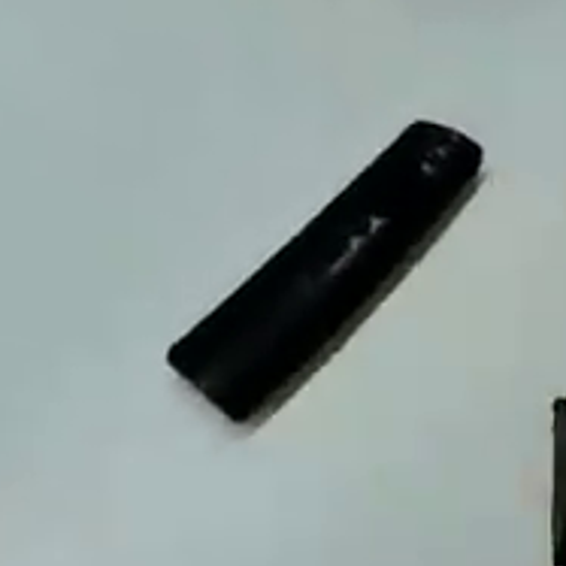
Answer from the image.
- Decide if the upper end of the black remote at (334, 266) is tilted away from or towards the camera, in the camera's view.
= Away from the camera
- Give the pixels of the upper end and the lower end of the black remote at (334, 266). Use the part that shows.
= (460, 128) and (200, 395)
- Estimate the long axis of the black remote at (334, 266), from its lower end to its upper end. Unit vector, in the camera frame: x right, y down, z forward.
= x=0.67, y=-0.66, z=0.35
